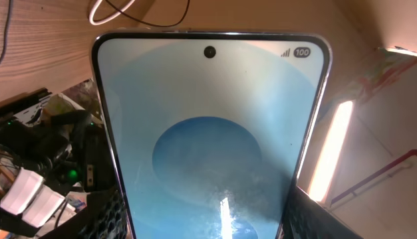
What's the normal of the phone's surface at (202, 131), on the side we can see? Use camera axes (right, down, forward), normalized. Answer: [-0.02, 0.43, -0.90]
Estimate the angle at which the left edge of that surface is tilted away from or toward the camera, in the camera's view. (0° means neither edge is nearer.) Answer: away from the camera by 3°
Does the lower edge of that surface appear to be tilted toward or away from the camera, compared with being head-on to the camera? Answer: away from the camera
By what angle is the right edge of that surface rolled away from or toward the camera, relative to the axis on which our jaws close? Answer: toward the camera by 2°
